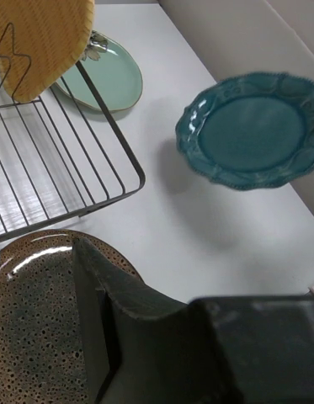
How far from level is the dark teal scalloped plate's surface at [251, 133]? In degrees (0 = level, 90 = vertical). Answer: 50 degrees
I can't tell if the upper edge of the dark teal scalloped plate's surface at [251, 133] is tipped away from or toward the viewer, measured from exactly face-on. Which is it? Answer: Away
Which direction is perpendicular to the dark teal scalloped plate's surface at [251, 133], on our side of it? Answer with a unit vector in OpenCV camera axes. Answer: x=-0.23, y=-0.29, z=-0.93
